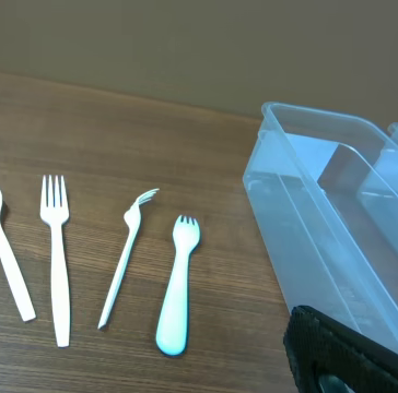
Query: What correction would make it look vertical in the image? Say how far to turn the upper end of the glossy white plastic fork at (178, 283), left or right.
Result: Turn it 8° left
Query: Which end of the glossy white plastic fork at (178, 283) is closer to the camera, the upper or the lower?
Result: The lower end
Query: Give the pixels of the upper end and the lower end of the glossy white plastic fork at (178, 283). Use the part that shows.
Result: (187, 216) and (168, 354)
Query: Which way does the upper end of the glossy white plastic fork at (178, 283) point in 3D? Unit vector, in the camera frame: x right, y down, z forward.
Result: [0.05, -0.58, 0.82]
